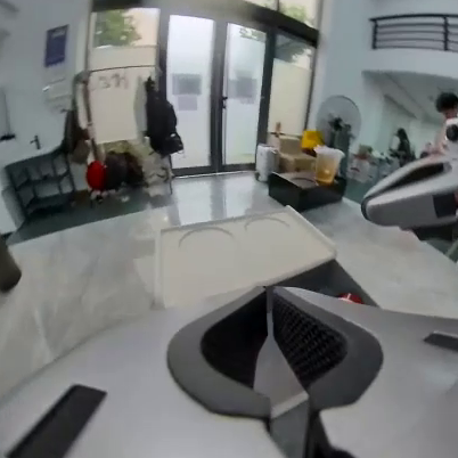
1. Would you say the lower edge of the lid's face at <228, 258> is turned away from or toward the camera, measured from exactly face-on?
Toward the camera
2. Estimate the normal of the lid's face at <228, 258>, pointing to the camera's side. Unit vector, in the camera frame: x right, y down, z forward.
[0.05, -0.78, -0.63]
